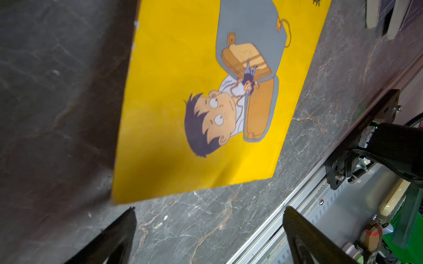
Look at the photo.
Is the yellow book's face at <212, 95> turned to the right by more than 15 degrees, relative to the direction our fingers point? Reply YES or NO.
YES
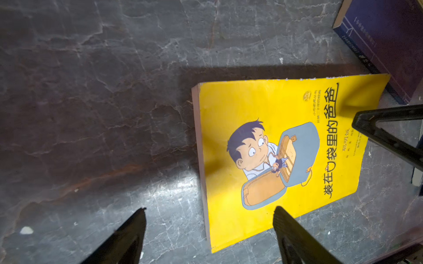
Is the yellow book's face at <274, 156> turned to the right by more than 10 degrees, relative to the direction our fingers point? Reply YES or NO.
YES
